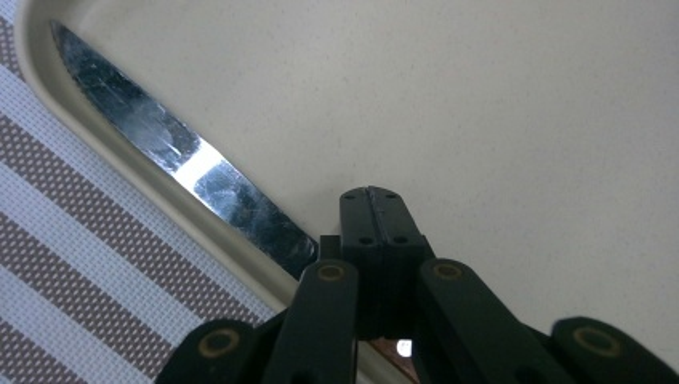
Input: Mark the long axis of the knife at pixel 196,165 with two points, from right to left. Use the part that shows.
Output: 311,263 and 38,31
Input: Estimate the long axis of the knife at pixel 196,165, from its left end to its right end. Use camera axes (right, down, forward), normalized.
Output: (0.75, 0.66, 0.07)
